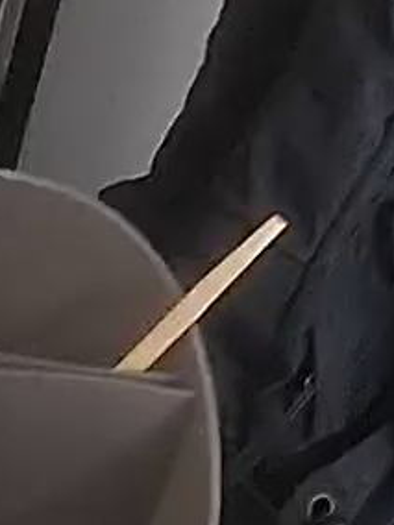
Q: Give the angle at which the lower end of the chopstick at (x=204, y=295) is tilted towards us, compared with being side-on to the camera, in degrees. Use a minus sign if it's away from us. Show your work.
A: Ends: lower (x=123, y=376); upper (x=283, y=215)
Axis, upper to lower (right, down, forward): x=-0.70, y=0.71, z=0.06
Result: -4
